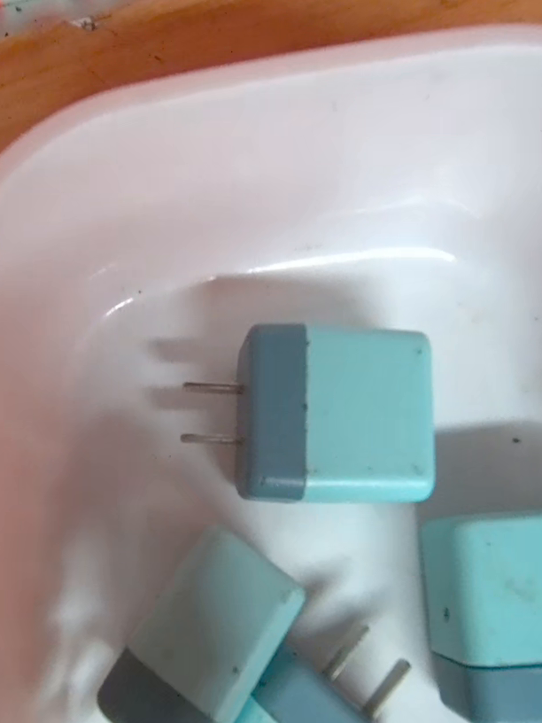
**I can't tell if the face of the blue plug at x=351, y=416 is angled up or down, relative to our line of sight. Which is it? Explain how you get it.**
Normal (right, down, forward): (0.18, -0.27, -0.95)
Result: Up.

